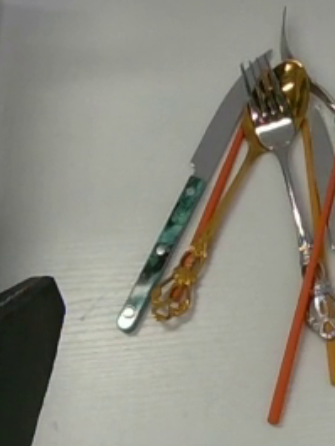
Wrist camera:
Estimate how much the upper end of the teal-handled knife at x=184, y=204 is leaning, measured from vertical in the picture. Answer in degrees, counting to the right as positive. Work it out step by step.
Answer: Ends: upper x=244, y=80; lower x=124, y=331
Result: 26
